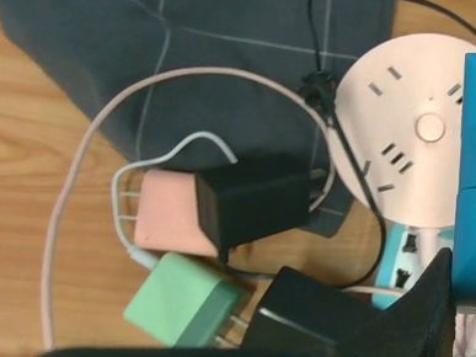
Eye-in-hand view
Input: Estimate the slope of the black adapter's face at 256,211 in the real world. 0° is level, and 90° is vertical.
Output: 47°.
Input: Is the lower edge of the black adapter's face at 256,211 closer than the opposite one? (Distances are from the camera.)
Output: No.
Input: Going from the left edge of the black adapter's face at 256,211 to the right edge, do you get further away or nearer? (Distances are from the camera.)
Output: Further away.
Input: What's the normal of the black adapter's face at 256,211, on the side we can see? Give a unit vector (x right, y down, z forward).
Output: (0.36, 0.31, -0.88)
